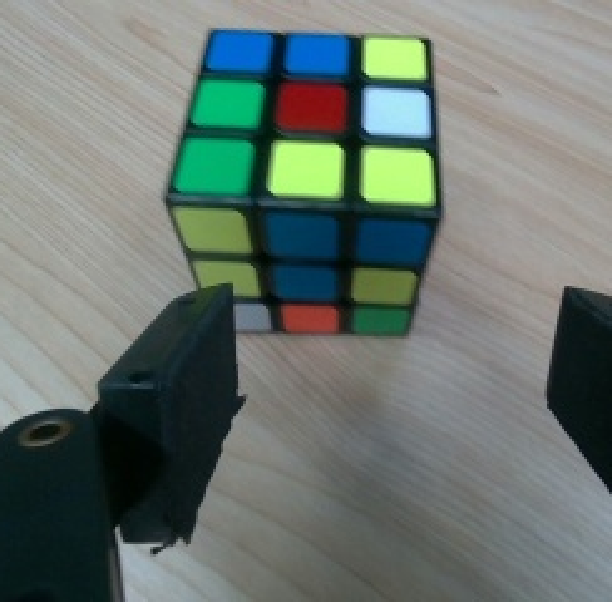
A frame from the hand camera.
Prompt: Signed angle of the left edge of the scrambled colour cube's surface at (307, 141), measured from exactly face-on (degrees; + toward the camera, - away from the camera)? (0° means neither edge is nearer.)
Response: -1

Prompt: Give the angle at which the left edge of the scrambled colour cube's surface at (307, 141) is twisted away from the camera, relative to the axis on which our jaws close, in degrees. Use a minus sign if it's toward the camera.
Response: -1

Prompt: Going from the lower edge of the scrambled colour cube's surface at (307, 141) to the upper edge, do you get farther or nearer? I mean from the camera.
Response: Farther

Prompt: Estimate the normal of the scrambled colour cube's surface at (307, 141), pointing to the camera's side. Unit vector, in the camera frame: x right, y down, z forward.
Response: x=-0.03, y=-0.49, z=-0.87

